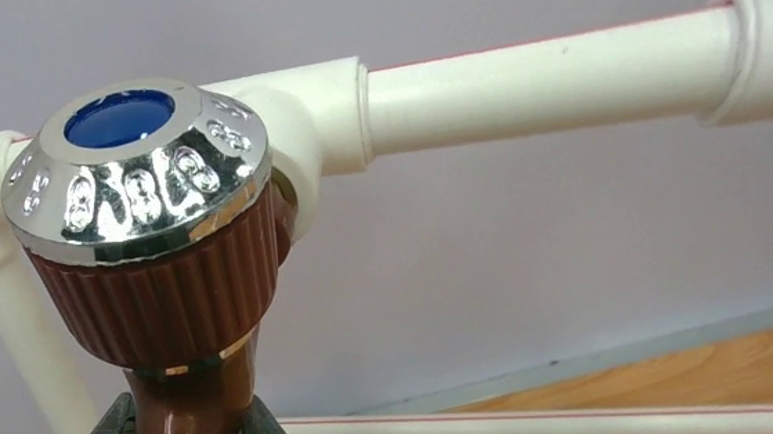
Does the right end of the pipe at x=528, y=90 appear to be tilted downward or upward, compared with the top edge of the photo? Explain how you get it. Ends: right x=737, y=59; left x=368, y=112
Result: up
